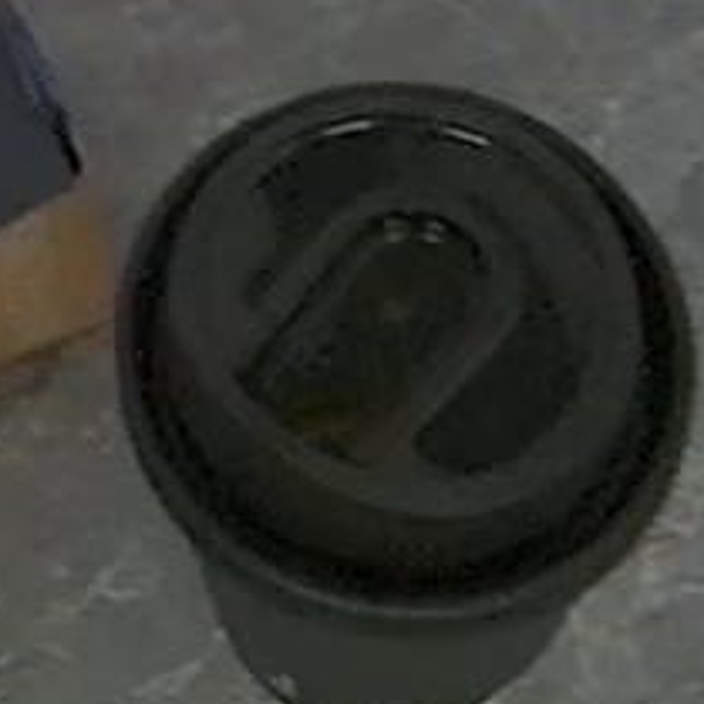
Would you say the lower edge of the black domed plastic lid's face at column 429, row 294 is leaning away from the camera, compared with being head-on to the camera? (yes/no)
no
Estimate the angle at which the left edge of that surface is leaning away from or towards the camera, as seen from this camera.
4° towards
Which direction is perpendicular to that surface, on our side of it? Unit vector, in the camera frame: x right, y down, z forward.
[0.03, -0.38, -0.92]
